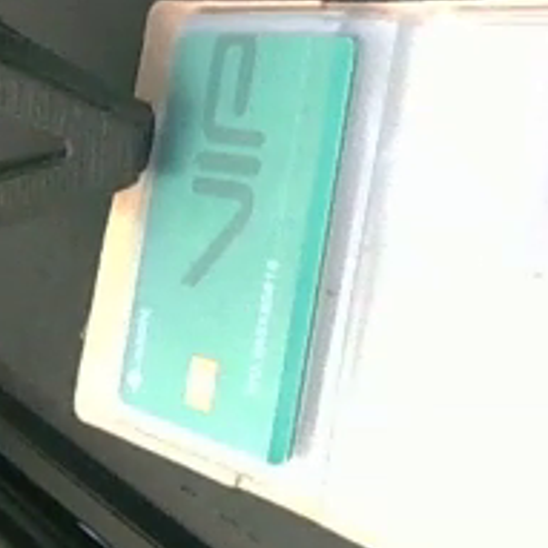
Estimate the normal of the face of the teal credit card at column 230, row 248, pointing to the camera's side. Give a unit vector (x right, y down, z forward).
x=-0.71, y=-0.05, z=-0.70
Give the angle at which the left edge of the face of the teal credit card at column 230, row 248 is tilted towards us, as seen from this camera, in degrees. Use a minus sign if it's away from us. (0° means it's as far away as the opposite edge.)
-48
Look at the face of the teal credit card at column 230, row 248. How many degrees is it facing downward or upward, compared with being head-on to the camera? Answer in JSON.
{"direction": "up", "degrees": 6}
